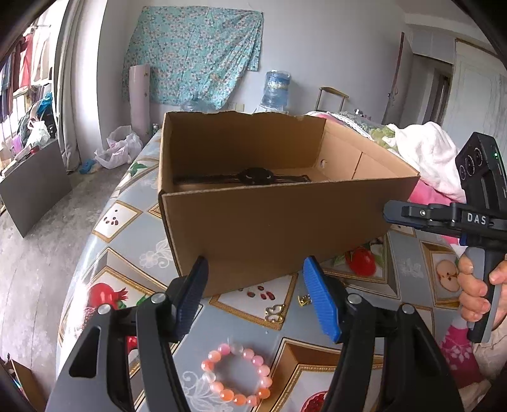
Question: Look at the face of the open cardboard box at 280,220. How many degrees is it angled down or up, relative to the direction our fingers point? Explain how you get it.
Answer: Normal (right, down, forward): (0.35, 0.61, -0.71)
Fingers: (-0.01, -0.23, 0.97)
Result: down by 27°

